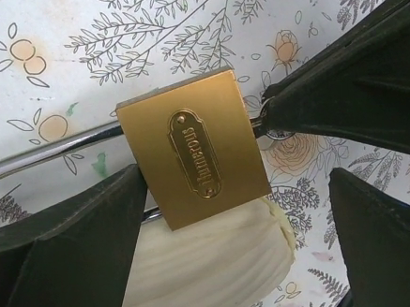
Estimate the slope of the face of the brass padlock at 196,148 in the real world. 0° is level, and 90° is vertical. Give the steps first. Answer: Normal (right, down, forward): (0.10, 0.35, -0.93)
Up: (0.35, 0.07, -0.93)
Result: 21 degrees
